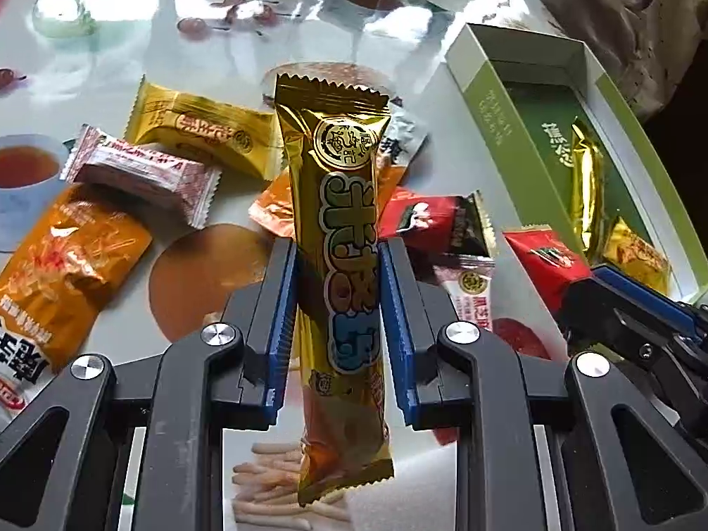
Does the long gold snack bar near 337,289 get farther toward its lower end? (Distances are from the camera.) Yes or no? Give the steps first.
Ends: lower 348,503; upper 326,72
Axis, upper to lower (right, down, forward): x=0.05, y=0.99, z=0.10
Result: Yes

